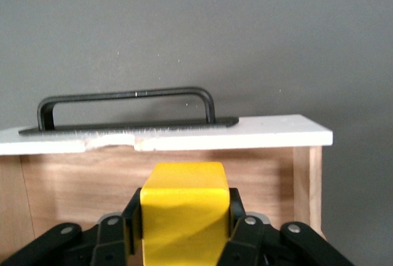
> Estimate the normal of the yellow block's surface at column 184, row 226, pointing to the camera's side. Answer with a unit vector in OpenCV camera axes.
x=0.00, y=0.20, z=-0.98
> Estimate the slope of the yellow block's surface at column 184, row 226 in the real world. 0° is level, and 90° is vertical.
7 degrees
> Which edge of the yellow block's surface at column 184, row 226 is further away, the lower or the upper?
lower
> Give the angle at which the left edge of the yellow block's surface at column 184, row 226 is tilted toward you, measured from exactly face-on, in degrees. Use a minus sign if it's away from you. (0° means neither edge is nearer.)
-3
